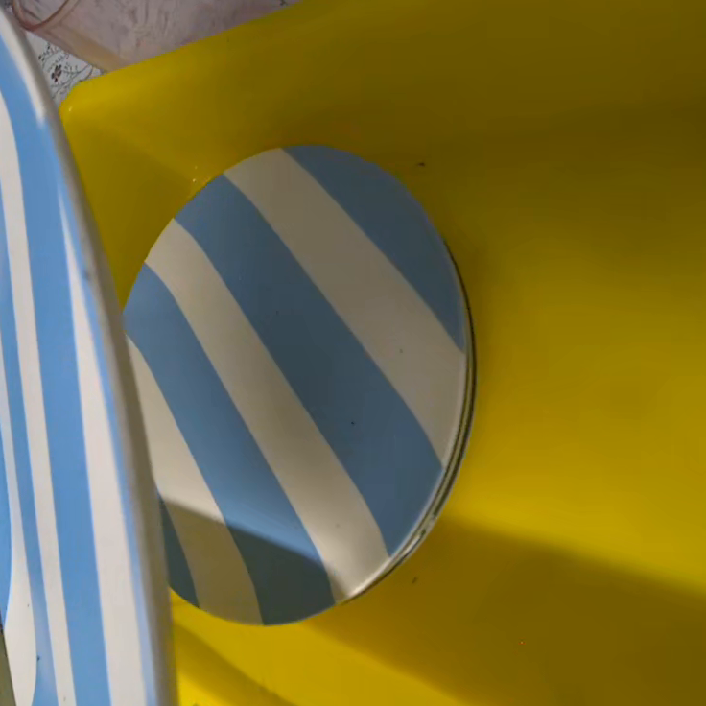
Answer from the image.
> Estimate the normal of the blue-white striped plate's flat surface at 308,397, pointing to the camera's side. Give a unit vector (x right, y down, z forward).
(-0.53, -0.16, -0.83)
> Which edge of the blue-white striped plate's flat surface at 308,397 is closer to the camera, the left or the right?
the right edge
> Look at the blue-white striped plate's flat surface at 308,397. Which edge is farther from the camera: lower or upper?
the upper edge
